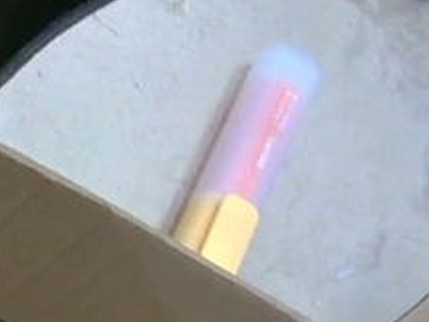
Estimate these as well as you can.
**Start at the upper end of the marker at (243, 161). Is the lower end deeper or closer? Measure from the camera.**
closer

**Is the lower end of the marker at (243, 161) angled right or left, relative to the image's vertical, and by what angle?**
left by 24°

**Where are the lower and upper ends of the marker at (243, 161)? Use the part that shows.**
(197, 264) and (293, 47)

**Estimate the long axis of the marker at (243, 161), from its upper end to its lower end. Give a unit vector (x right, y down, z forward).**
x=-0.23, y=0.67, z=-0.71

